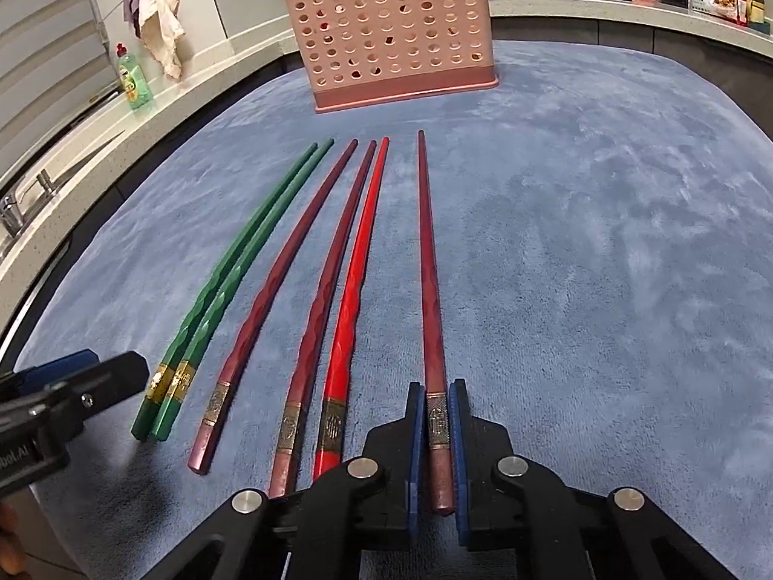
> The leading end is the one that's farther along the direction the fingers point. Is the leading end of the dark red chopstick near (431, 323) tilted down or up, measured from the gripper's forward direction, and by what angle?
up by 34 degrees
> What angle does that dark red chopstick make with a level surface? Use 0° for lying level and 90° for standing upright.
1 degree
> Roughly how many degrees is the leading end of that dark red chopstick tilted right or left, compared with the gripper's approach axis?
left by 4 degrees
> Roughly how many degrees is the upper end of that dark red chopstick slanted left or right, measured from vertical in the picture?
left by 3 degrees
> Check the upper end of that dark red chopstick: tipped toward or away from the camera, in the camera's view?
away
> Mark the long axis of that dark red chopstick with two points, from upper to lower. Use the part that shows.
(421, 130) and (443, 515)
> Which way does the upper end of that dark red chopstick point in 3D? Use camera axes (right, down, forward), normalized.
[0.04, -0.73, 0.68]
